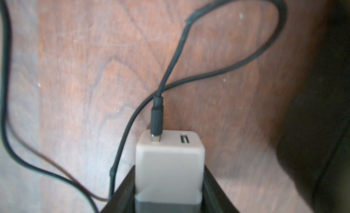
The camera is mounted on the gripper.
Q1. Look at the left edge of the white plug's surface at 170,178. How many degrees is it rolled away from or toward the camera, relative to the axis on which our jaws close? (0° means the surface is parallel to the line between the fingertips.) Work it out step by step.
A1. Normal (right, down, forward): (0.05, 0.10, -0.99)
Line between the fingertips: (1.00, 0.01, 0.04)
Result: 1 degree toward the camera

